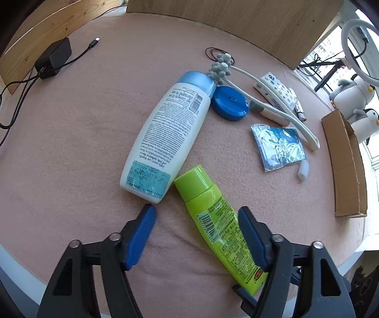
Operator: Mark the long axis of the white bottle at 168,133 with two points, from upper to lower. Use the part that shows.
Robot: 202,72 and 140,197
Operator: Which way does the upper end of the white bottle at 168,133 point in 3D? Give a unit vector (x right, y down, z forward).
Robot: x=0.35, y=-0.88, z=0.32
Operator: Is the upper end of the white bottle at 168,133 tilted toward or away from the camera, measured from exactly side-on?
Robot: away from the camera
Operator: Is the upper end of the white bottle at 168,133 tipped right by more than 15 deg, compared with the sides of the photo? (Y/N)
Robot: Y
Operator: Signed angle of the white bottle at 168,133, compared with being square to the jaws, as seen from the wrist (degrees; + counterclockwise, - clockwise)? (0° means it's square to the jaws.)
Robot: -23
